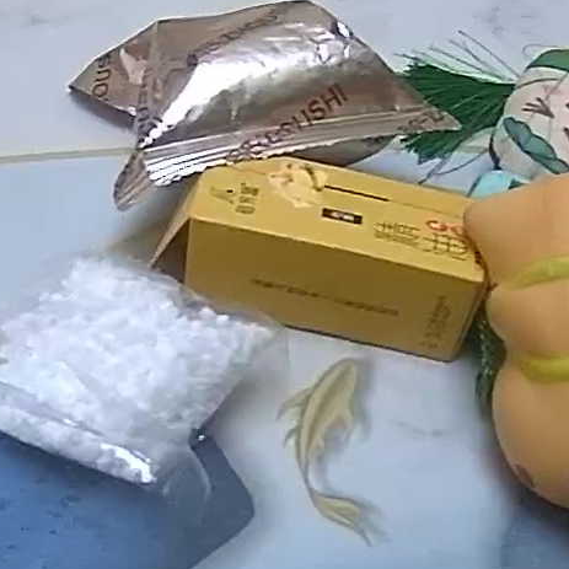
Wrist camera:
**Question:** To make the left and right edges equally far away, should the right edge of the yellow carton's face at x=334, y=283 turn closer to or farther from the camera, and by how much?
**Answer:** turn it farther from the camera by 8°

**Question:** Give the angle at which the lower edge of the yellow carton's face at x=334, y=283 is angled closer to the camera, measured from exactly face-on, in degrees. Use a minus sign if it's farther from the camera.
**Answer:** -42

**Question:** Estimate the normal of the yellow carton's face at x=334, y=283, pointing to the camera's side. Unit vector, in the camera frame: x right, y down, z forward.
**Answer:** (-0.14, 0.67, -0.73)

